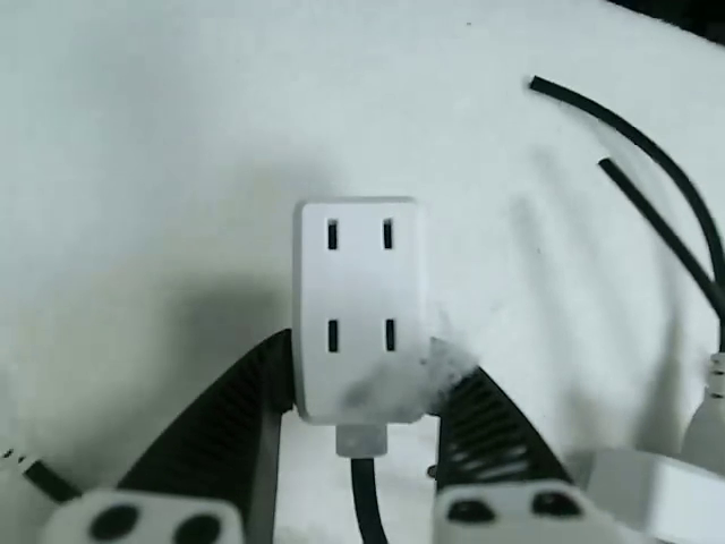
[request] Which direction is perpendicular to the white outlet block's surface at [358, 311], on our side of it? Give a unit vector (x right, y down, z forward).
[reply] (-0.01, -0.08, -1.00)
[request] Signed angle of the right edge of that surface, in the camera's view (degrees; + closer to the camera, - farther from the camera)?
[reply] 1
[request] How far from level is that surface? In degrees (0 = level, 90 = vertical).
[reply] 9 deg.
